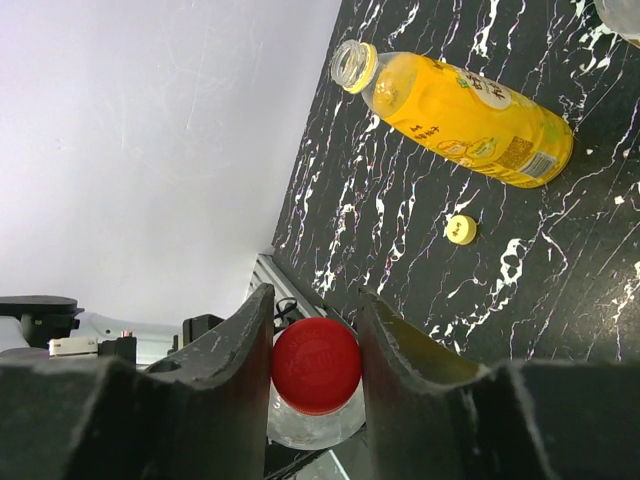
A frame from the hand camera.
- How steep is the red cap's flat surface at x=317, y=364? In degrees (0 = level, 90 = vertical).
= 61°
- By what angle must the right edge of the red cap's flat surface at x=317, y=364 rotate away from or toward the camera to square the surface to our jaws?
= turn it toward the camera by 3°
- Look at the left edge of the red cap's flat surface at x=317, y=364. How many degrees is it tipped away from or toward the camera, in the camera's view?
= toward by 2°
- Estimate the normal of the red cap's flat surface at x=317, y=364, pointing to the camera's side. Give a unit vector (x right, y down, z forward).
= [0.04, -0.36, -0.93]
